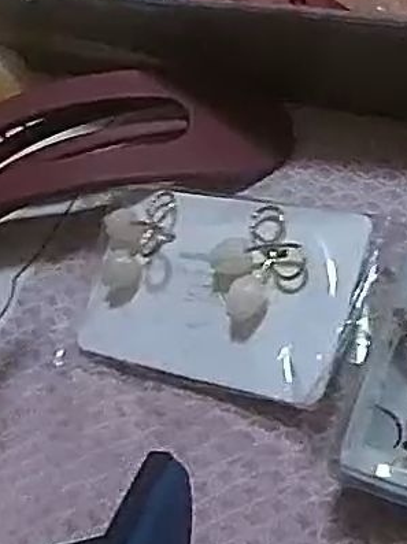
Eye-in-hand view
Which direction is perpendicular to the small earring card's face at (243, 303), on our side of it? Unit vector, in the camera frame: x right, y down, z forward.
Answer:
(-0.51, -0.28, -0.81)
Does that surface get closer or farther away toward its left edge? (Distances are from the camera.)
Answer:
farther away
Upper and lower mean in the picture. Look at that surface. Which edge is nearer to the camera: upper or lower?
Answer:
the lower edge
